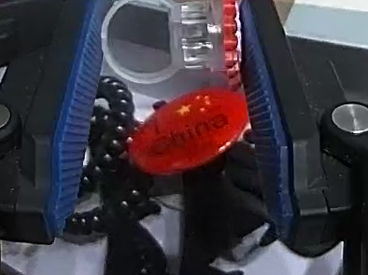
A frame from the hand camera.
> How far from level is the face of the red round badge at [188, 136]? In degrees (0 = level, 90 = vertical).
21 deg
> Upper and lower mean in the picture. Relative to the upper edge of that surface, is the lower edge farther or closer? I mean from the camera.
Closer
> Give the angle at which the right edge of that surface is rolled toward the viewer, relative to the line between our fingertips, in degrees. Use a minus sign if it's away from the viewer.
26
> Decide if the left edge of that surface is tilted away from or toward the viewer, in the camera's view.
Away
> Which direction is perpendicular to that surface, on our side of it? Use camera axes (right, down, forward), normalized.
x=-0.42, y=-0.69, z=-0.59
